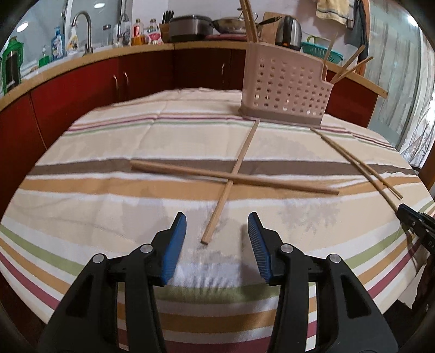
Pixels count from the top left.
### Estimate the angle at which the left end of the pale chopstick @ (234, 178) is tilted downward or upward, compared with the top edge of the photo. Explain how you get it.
Ends: left (130, 162); right (338, 193)
Result: upward by 8 degrees

